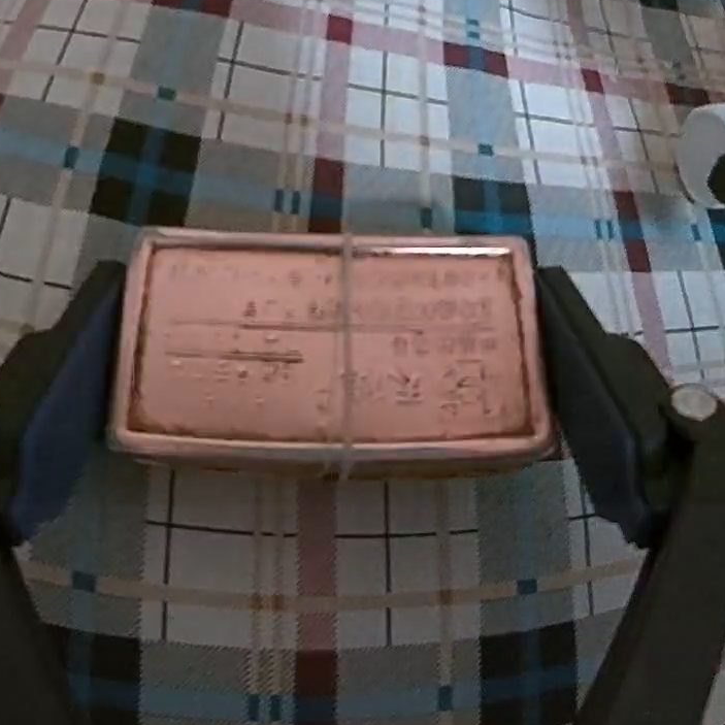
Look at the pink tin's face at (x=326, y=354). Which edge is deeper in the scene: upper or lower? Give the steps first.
Normal (right, down, forward): (0.09, -0.24, -0.97)
Result: the upper edge
